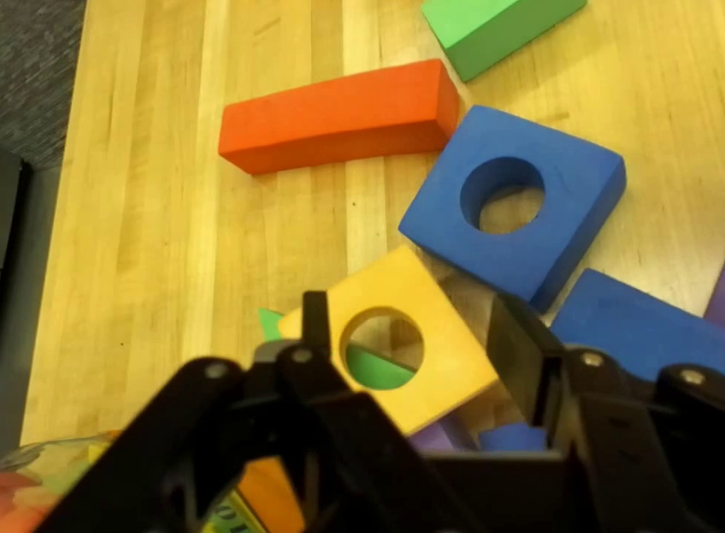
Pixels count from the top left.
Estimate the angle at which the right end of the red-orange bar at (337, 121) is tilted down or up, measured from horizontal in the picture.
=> Up by 11°
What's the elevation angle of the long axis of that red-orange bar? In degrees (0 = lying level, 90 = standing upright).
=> 1°
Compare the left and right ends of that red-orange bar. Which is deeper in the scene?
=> The left end
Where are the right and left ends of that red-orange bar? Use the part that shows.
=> (463, 97) and (216, 144)
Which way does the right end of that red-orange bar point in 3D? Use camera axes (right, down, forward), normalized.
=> (0.90, -0.03, -0.44)
